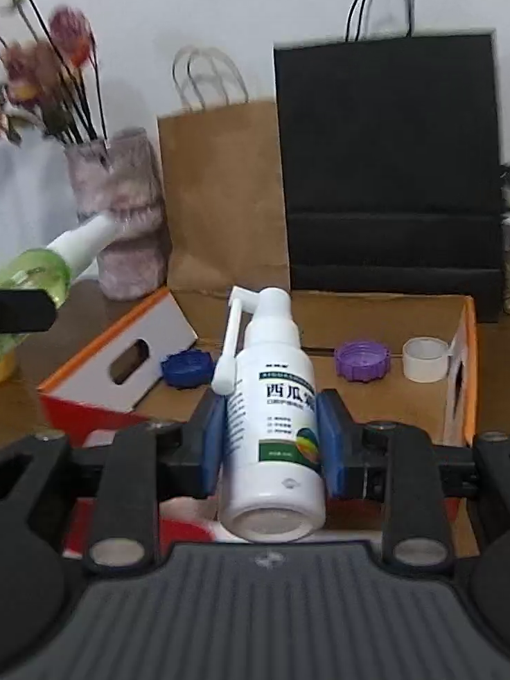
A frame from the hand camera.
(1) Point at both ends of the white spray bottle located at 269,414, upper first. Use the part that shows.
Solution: 261,285 and 277,542
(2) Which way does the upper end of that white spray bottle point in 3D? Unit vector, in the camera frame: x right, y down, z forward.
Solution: (-0.02, -0.59, 0.81)
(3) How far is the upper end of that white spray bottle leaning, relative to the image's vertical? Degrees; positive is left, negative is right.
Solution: 4
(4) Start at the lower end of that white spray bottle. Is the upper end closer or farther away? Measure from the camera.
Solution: Farther away
